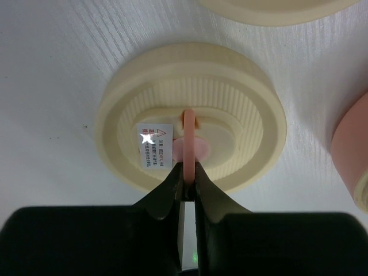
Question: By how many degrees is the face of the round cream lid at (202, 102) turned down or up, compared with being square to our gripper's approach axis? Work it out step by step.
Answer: Normal (right, down, forward): (-0.01, 0.70, -0.72)
Fingers: (0.02, -0.76, 0.65)
Result: 6° up

